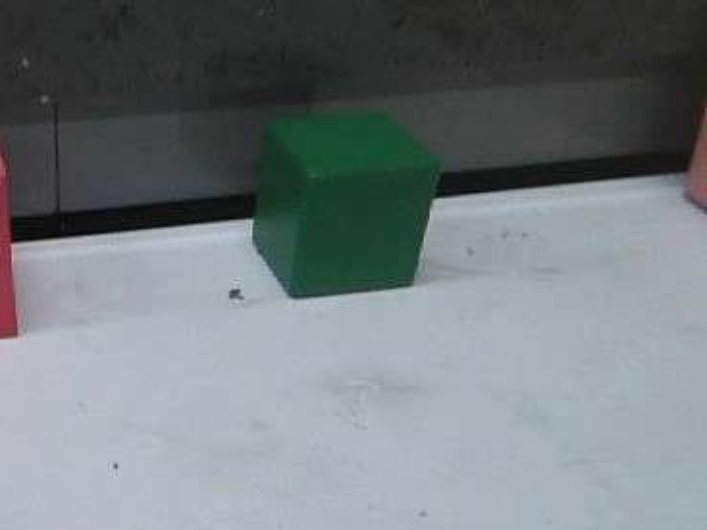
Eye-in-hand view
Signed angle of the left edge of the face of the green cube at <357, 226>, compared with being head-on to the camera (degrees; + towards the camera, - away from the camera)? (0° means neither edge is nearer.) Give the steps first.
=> Normal (right, down, forward): [0.36, 0.48, -0.80]
Result: 24
